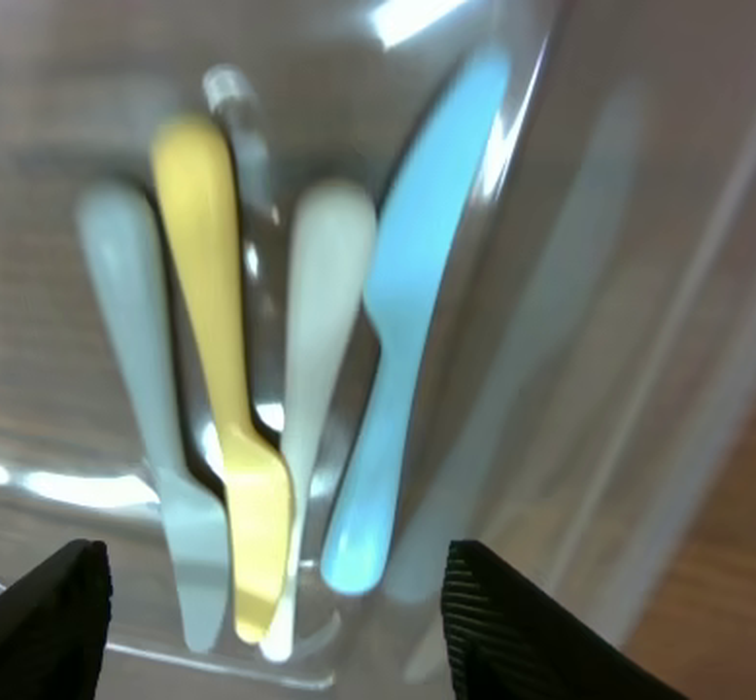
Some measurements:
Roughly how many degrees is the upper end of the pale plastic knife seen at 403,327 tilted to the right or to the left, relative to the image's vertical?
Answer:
right by 12°
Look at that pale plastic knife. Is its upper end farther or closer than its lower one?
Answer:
closer
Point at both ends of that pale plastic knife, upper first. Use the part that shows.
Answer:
462,44 and 346,594
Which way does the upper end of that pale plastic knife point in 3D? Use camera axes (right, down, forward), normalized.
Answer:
x=0.19, y=-0.93, z=-0.31
